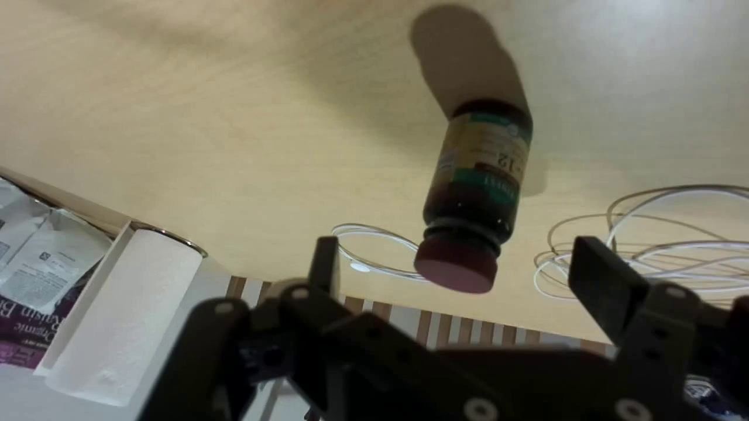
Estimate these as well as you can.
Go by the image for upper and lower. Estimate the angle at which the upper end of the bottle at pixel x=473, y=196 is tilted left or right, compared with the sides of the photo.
right by 14 degrees
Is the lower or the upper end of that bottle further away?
upper
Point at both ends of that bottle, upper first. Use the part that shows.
x=497, y=100 and x=449, y=288
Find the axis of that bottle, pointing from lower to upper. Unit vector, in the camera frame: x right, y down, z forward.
(0.30, -0.91, 0.29)
